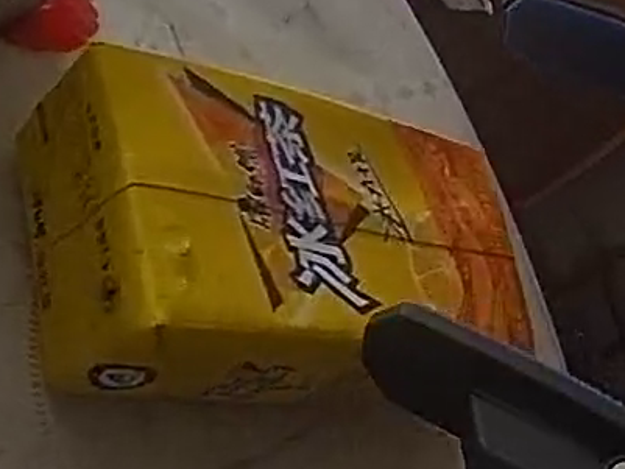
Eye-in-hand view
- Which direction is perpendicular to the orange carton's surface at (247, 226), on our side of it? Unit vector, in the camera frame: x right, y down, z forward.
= [0.70, -0.41, -0.58]
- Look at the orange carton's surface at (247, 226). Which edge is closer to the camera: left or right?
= Left
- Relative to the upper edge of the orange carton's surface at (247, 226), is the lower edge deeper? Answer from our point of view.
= No
